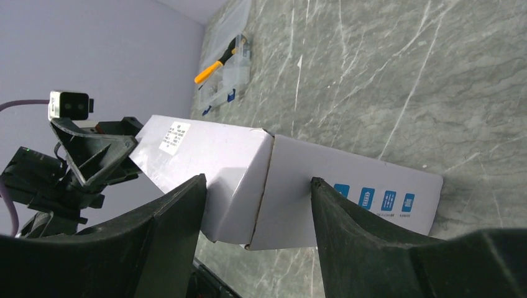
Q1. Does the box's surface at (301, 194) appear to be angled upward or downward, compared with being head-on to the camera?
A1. Down

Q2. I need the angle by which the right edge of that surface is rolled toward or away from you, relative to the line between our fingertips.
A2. Away by 34 deg

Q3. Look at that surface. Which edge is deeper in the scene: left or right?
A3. Right

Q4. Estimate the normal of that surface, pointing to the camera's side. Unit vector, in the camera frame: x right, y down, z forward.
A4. [0.54, 0.17, -0.82]

